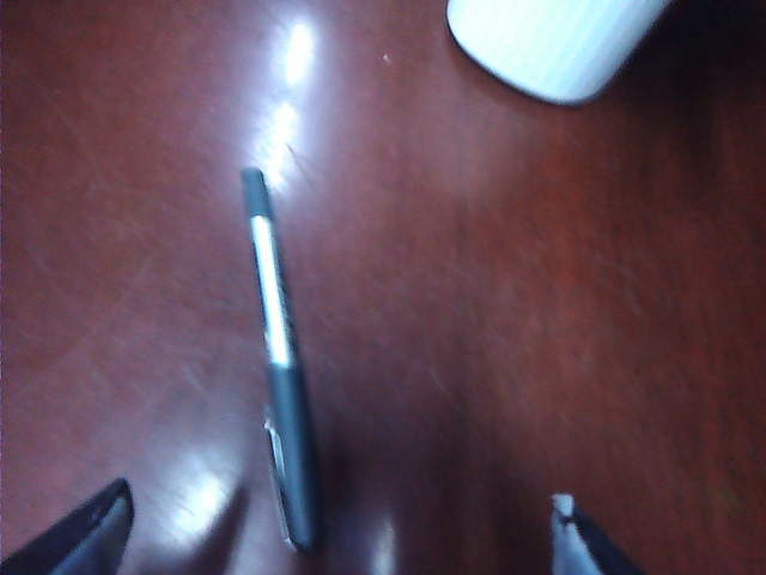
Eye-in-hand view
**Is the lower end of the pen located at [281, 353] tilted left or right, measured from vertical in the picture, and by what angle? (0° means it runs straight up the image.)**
8° right

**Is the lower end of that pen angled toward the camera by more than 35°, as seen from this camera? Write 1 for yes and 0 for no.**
0

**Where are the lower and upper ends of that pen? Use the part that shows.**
[307, 552] and [255, 167]

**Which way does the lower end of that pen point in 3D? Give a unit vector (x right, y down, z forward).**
(0.19, 0.92, -0.34)

